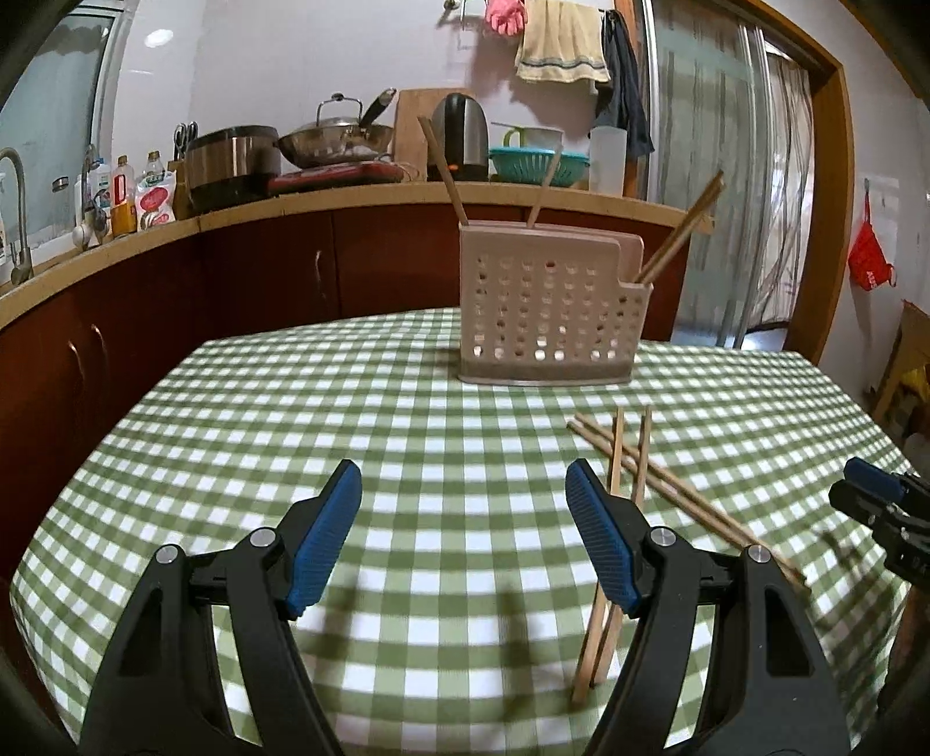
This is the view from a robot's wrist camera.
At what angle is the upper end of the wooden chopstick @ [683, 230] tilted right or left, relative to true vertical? 28 deg right
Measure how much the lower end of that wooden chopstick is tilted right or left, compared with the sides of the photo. 37 deg left
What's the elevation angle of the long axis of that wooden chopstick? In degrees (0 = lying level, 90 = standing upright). 61 deg
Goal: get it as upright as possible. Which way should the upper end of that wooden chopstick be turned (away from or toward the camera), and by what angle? turn it 8 deg toward the camera
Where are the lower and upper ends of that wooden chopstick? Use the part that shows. [639, 286] and [724, 173]
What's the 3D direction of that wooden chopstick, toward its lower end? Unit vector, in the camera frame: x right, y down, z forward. (-0.47, 0.67, 0.58)
